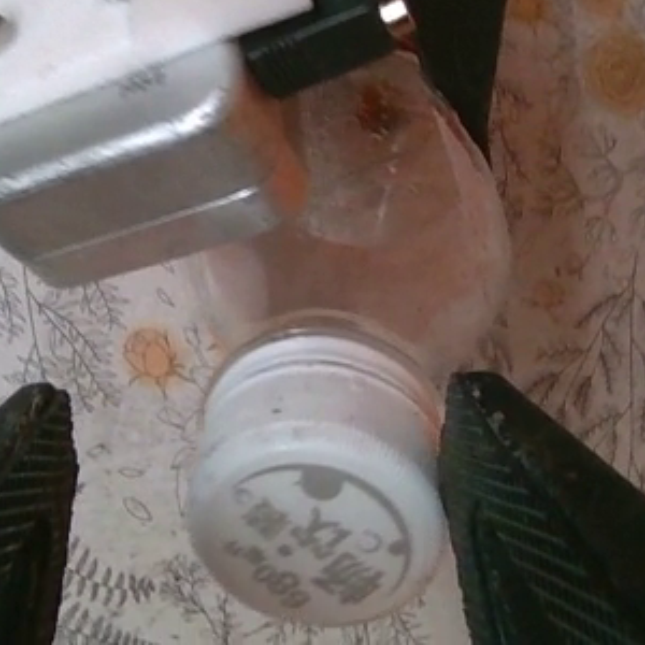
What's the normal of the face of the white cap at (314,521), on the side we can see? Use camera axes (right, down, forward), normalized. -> [-0.04, 0.55, -0.84]
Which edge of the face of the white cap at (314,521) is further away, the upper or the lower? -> lower
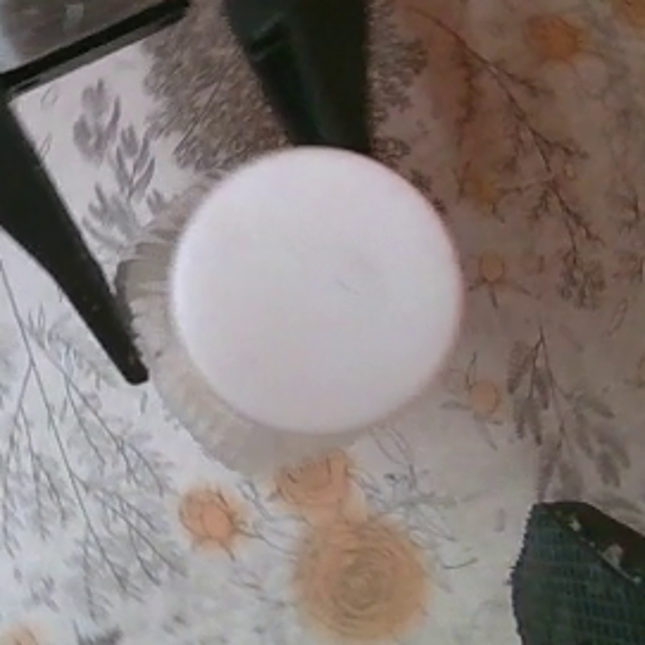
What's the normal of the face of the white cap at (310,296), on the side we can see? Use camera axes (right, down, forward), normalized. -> [0.20, 0.01, -0.98]
